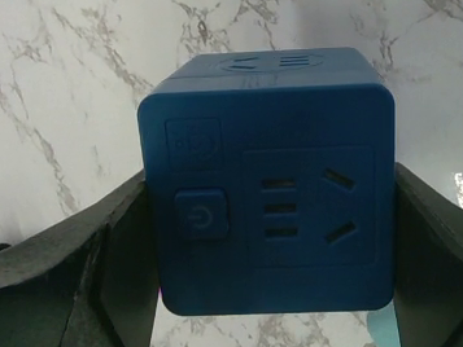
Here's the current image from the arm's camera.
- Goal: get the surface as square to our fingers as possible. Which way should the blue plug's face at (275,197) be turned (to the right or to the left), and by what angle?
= Turn it 4 degrees right.
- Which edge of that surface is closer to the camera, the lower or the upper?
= Upper.
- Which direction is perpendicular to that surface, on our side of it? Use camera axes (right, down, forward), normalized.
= x=-0.15, y=0.35, z=-0.93
